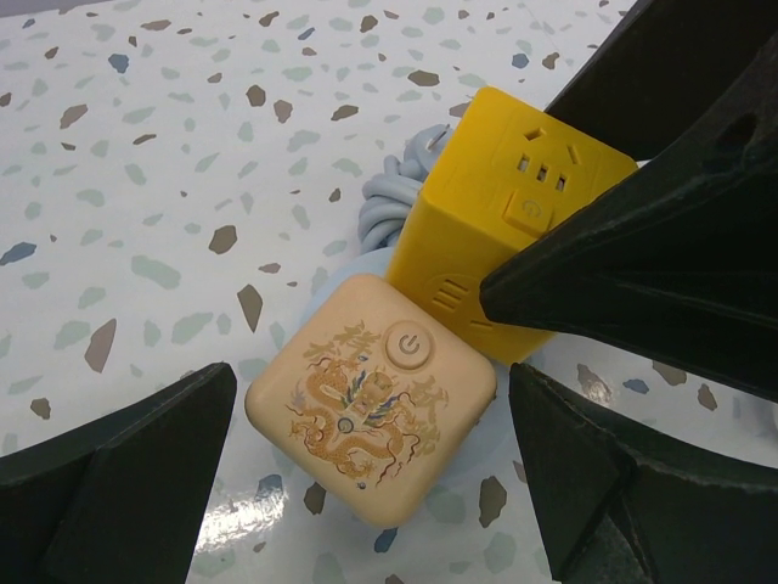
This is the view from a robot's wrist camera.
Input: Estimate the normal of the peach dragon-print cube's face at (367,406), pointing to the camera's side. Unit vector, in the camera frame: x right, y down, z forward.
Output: x=0.02, y=-0.33, z=-0.94
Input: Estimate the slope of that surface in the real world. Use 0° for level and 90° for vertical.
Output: 8°.
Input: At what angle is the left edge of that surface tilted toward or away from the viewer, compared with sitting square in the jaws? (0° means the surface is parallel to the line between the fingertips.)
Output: Toward the viewer by 1°.
